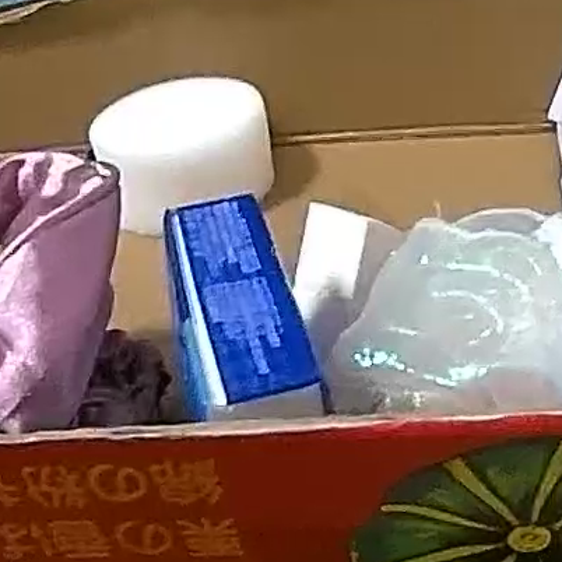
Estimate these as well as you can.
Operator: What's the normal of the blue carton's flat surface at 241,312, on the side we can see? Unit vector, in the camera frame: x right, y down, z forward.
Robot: [-0.08, -0.83, -0.56]
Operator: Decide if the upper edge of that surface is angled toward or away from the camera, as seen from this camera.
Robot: away from the camera
